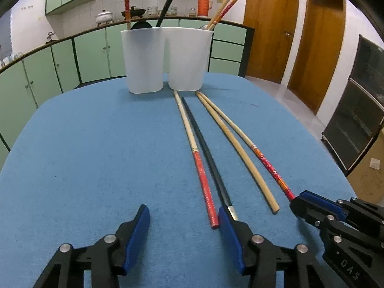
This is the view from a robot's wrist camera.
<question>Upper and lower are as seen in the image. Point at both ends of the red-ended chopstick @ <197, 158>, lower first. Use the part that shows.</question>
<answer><216, 228> and <176, 90></answer>
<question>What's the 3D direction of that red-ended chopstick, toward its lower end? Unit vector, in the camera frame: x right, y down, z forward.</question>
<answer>[0.20, 0.67, -0.71]</answer>
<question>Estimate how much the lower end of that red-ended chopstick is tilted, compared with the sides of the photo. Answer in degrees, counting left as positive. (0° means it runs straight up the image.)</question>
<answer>-16</answer>
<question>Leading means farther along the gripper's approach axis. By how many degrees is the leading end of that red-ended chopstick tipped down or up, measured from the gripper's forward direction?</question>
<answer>Up by 37 degrees</answer>
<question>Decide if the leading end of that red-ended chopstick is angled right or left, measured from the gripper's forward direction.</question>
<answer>Left</answer>
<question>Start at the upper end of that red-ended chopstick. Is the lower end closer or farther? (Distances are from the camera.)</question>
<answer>Closer</answer>
